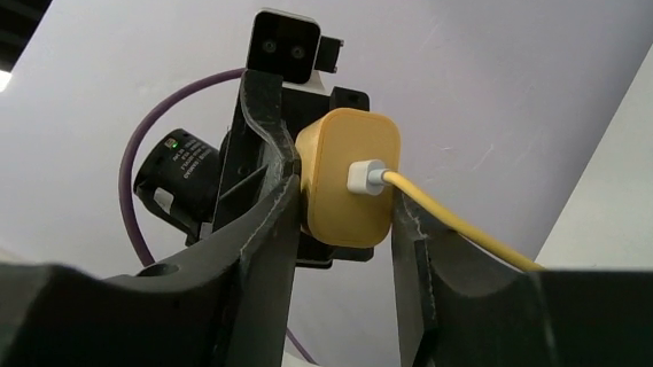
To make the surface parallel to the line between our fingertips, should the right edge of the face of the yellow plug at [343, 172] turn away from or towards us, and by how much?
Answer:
Turn it towards us by 16 degrees.
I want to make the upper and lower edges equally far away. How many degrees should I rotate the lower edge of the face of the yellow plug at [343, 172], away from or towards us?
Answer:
Turn it away from us by 8 degrees.
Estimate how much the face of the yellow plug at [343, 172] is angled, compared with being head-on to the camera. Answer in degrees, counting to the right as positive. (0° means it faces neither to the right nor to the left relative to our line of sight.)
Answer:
14
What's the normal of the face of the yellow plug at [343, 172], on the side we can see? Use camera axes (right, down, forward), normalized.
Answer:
(0.20, -0.11, -0.97)
